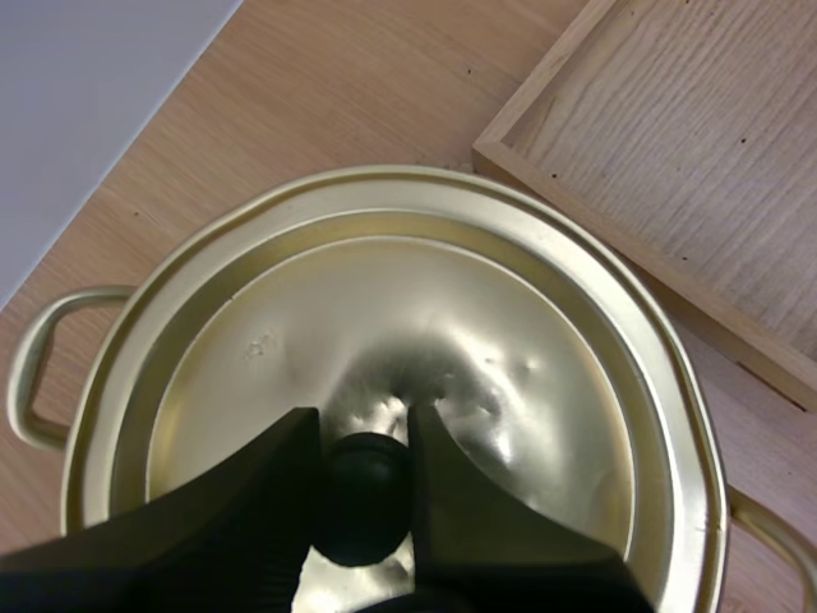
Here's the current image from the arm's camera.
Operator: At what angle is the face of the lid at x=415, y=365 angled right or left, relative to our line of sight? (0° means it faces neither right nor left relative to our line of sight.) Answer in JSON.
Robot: {"direction": "left", "degrees": 7}
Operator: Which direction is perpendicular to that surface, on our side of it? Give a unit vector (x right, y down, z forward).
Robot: (-0.14, -0.09, -0.99)
